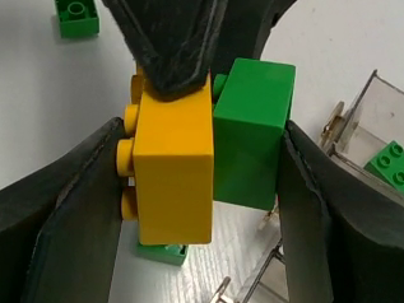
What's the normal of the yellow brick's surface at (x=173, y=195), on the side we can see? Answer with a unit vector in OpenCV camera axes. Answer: x=0.03, y=0.68, z=-0.74
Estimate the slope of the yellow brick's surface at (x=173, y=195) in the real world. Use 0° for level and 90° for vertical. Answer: 69 degrees
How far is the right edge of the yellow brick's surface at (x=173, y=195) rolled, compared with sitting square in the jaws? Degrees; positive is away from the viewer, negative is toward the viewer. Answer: 4
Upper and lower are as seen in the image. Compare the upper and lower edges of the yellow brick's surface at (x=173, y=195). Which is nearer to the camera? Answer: the upper edge
